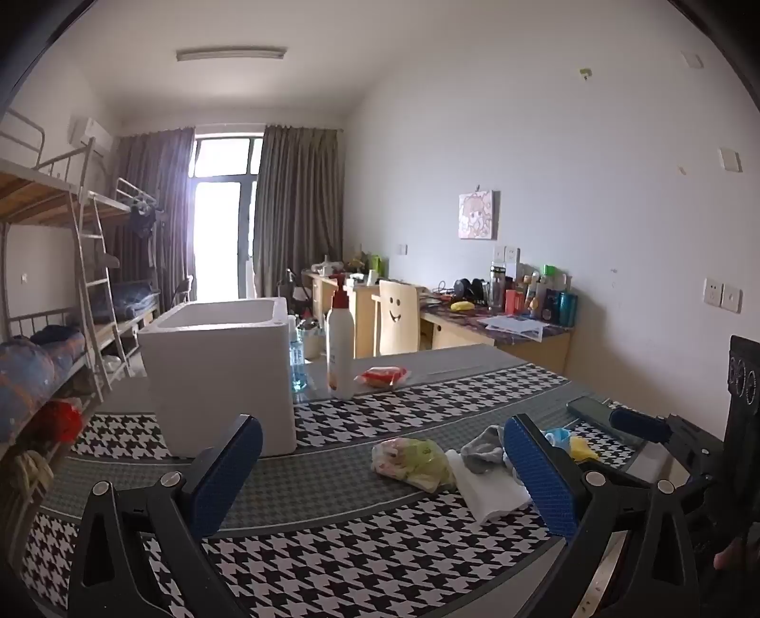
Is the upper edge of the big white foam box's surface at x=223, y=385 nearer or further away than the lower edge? Nearer.
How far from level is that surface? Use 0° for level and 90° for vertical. 89 deg.
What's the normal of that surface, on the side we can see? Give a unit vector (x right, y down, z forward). x=0.33, y=0.21, z=-0.92
